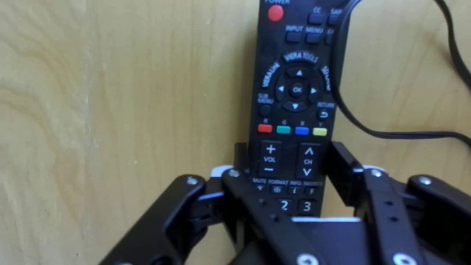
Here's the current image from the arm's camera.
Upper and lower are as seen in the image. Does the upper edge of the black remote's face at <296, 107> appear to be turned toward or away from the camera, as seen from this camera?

toward

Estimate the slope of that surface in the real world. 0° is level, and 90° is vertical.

2°

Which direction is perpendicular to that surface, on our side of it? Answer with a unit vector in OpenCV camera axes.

[-0.02, 0.23, -0.97]

